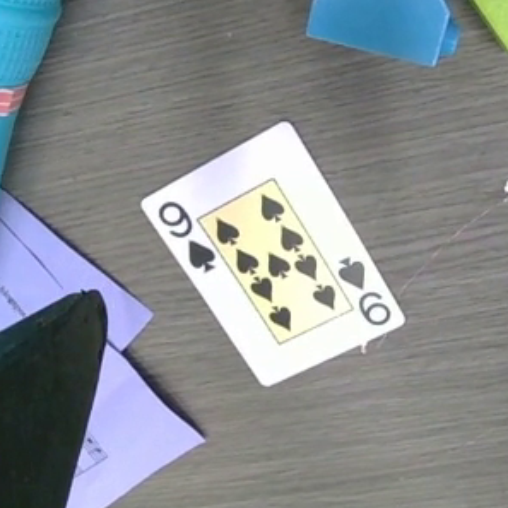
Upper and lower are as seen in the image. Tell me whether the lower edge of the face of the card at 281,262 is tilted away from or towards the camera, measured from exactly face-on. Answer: Away from the camera.
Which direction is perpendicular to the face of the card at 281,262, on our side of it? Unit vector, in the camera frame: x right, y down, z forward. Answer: x=-0.15, y=0.39, z=-0.91
